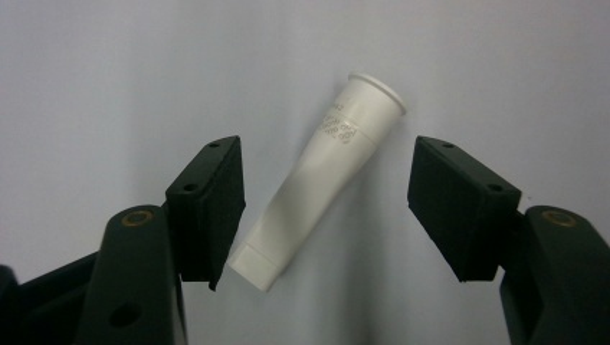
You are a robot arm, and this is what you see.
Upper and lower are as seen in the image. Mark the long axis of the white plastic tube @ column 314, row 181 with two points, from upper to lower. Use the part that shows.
column 382, row 83 and column 246, row 279
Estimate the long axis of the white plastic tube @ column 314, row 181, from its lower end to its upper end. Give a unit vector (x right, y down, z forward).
x=0.56, y=-0.82, z=-0.10
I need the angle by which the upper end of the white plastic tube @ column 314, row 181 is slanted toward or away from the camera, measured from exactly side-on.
7° toward.
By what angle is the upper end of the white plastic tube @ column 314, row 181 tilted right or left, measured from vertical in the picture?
35° right.
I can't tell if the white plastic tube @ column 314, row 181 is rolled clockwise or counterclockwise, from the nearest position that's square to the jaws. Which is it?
Clockwise.
